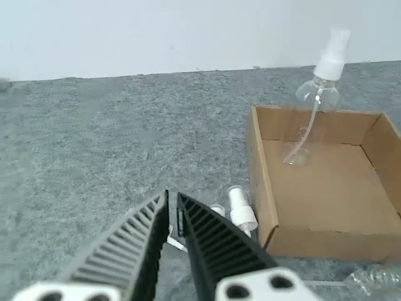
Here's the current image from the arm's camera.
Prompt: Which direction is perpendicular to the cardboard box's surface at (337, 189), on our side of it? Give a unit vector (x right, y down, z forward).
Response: [0.03, -0.71, -0.71]

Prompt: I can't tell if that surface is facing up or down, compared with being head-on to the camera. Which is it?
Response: Up

